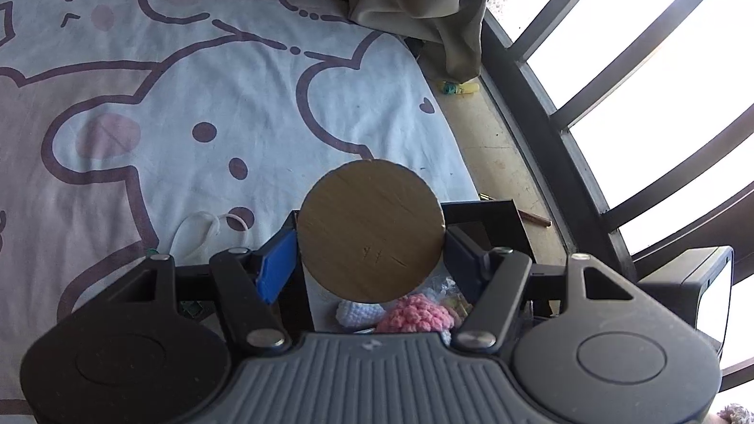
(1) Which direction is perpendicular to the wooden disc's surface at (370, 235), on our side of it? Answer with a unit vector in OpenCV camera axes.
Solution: x=-0.02, y=-0.17, z=-0.99
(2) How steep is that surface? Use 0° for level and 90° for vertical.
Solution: 31 deg
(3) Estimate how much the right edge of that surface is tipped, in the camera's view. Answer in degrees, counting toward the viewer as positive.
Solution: 2
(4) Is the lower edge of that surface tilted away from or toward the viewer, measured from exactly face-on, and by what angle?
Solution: toward the viewer by 6 deg
